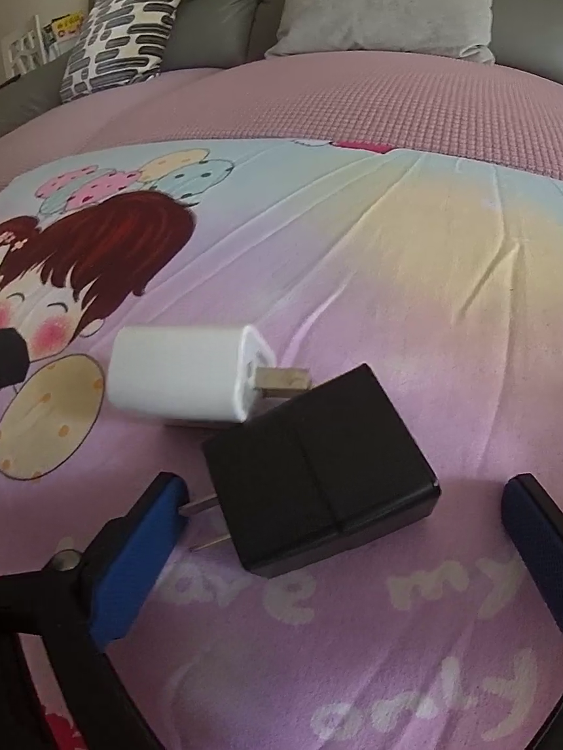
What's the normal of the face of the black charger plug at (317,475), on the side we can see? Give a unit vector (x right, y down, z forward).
[-0.23, -0.48, -0.85]
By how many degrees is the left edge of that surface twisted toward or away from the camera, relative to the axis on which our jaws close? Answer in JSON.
{"direction": "away", "degrees": 6}
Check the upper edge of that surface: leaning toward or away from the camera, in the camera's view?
Away.
